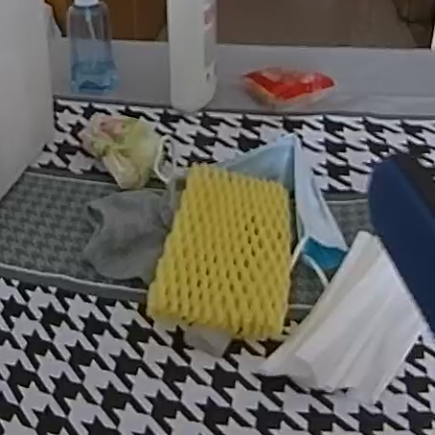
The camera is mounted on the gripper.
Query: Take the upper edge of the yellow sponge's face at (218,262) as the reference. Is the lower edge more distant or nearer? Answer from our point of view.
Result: nearer
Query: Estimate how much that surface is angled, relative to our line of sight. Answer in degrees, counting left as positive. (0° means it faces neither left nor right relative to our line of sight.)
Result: -11
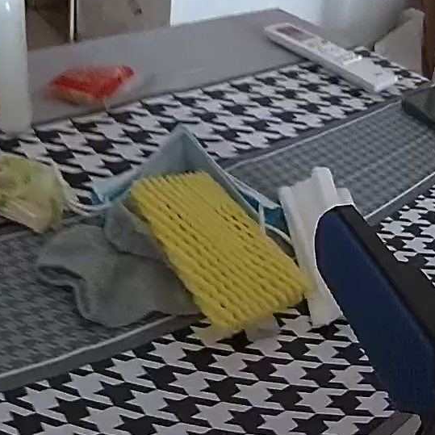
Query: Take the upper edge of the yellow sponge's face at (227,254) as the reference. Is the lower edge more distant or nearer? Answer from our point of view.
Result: nearer
